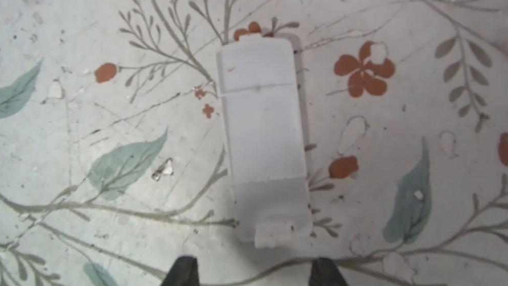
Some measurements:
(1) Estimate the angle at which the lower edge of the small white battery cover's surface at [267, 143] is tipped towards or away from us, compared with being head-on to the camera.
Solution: 14 degrees away.
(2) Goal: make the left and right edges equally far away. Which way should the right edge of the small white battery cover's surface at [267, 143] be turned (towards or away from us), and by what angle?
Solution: Turn it 4 degrees away from us.
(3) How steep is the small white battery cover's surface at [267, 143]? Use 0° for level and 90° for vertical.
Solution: 0 degrees.
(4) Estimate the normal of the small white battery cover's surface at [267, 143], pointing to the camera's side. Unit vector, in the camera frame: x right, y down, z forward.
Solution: (-0.10, 0.23, -0.97)
